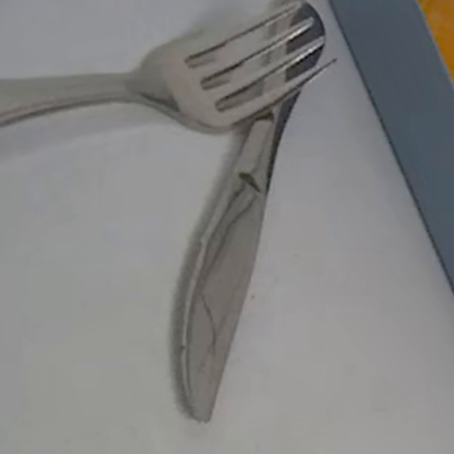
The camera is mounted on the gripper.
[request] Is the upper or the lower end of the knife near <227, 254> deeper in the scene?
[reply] the upper end
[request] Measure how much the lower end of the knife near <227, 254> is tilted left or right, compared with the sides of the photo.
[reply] 16 degrees left
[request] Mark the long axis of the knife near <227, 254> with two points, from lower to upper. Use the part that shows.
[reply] <182, 415> and <274, 84>
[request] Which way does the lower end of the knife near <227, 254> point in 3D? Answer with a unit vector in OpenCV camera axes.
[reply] (-0.24, 0.64, -0.73)
